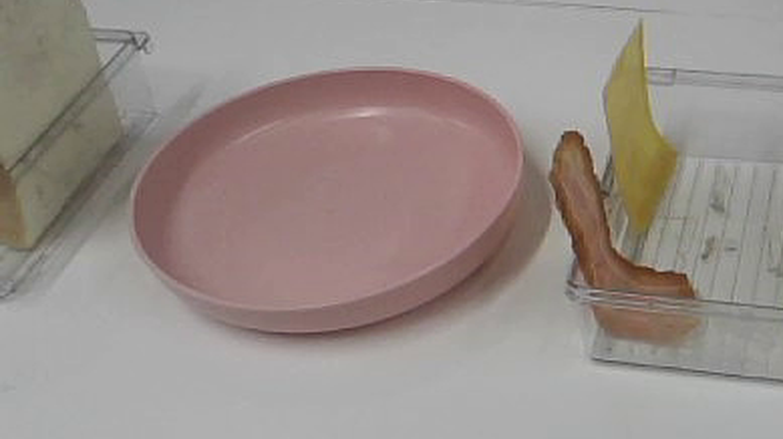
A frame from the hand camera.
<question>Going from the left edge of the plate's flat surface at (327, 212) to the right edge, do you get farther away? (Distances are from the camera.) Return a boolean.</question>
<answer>False</answer>
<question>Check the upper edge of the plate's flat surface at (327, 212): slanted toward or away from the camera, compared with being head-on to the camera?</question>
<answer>Away from the camera.</answer>
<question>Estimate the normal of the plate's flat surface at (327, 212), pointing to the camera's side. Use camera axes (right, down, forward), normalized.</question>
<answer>[-0.20, -0.76, -0.62]</answer>
